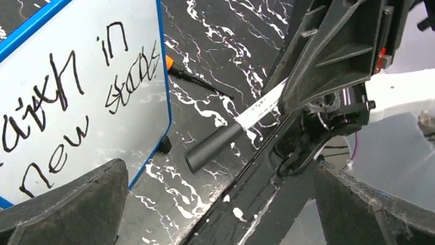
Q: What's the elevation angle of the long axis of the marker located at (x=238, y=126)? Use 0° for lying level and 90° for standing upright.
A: 5 degrees
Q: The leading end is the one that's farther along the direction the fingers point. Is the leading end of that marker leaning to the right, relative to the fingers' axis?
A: yes
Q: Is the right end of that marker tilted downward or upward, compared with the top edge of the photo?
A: up
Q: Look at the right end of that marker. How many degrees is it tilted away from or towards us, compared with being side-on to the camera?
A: away by 29 degrees
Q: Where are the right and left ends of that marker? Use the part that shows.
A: (x=290, y=85) and (x=187, y=166)
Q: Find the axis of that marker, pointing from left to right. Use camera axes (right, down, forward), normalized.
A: [0.73, -0.55, 0.42]
